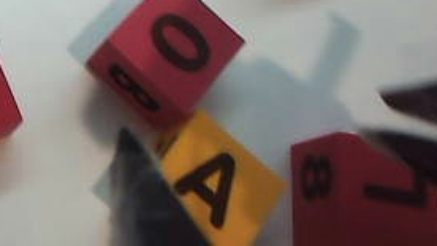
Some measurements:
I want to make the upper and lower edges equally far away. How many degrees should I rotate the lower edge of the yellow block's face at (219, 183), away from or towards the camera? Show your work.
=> Normal (right, down, forward): (0.36, -0.15, -0.92)
Result: Turn it 5 degrees away from the camera.
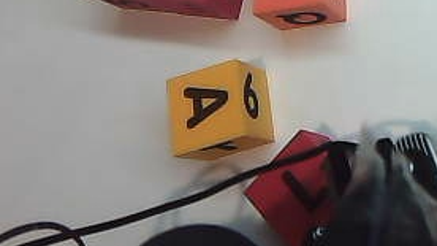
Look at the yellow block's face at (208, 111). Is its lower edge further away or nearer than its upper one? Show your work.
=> Normal (right, down, forward): (-0.45, -0.12, -0.89)
Result: Nearer.
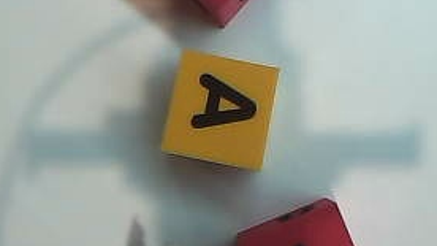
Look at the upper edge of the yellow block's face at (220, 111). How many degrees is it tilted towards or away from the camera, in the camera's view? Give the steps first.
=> Normal (right, down, forward): (-0.05, -0.04, -1.00)
Result: 3 degrees away.
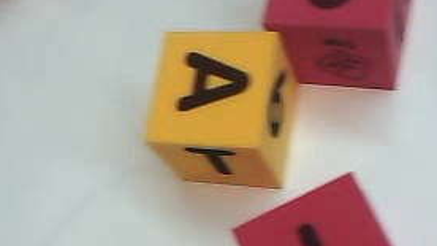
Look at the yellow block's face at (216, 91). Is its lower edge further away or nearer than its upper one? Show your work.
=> Normal (right, down, forward): (-0.28, -0.39, -0.88)
Result: Nearer.
